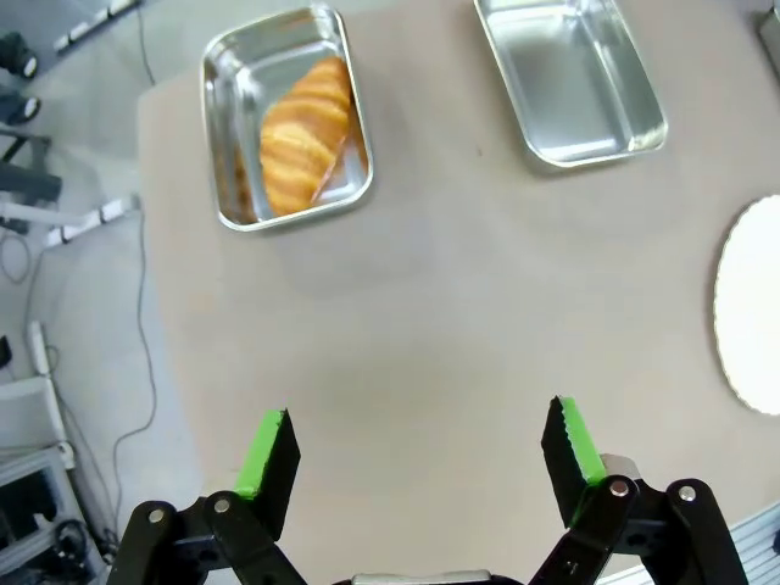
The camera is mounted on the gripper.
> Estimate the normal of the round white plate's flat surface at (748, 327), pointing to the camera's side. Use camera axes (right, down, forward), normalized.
(-0.07, -0.01, -1.00)
